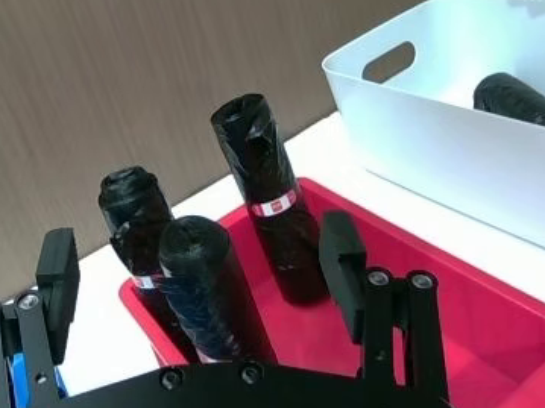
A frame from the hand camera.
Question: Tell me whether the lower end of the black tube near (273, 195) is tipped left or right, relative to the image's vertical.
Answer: Right.

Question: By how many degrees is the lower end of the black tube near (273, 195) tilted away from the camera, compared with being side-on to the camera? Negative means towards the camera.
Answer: 29

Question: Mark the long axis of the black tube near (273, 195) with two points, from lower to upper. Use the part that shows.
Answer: (309, 304) and (239, 96)

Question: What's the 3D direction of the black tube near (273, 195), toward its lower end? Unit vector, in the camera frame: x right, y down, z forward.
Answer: (0.28, 0.83, 0.48)

